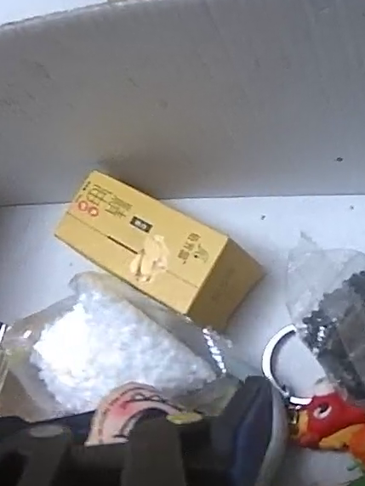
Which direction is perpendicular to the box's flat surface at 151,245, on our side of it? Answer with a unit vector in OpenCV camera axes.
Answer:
(-0.43, -0.33, -0.84)
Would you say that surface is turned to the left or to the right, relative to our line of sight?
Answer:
To the left.
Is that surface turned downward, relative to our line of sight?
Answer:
No.
